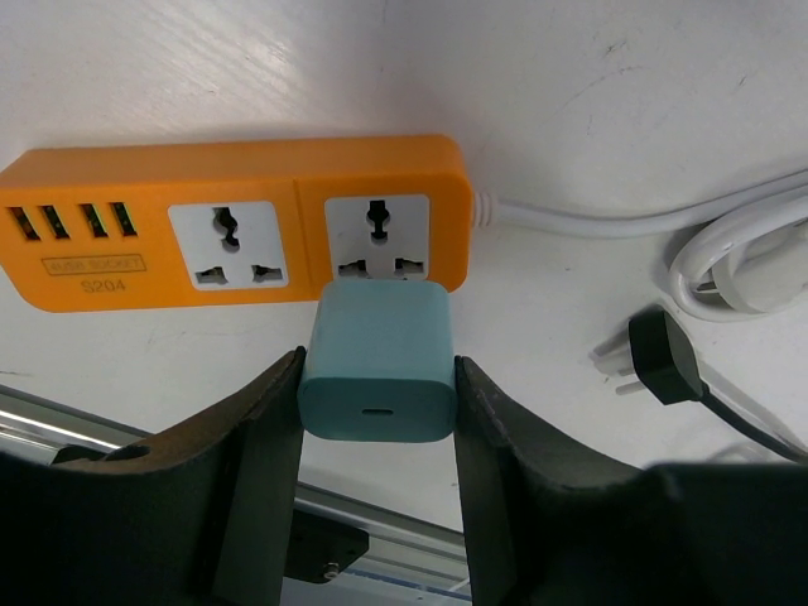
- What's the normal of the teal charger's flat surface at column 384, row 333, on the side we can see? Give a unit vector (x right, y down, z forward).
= x=0.03, y=-0.78, z=-0.62
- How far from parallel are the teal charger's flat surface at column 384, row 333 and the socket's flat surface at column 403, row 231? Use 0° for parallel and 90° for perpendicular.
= 90°.
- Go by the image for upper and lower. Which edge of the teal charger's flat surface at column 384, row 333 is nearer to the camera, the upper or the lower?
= Lower.
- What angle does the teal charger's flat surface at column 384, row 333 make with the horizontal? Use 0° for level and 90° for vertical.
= 89°.
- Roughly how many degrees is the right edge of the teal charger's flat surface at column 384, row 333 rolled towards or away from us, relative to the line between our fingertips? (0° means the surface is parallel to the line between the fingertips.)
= Away by 1°.
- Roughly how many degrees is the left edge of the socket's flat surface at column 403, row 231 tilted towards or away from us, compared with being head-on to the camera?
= Towards by 3°.
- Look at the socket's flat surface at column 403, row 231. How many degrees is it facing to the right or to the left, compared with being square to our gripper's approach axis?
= Right by 4°.
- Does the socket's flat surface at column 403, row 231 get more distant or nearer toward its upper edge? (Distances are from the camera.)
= Nearer.
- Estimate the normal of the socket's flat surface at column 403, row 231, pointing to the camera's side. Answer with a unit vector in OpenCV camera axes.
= x=0.05, y=0.62, z=-0.78
